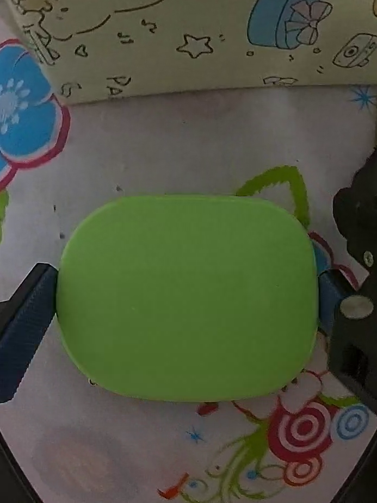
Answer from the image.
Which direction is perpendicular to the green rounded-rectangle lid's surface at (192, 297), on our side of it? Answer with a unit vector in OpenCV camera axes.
(0.00, -0.14, -0.99)
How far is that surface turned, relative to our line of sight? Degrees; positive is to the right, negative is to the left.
1
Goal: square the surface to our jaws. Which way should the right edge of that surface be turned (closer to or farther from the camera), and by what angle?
turn it farther from the camera by 1 deg
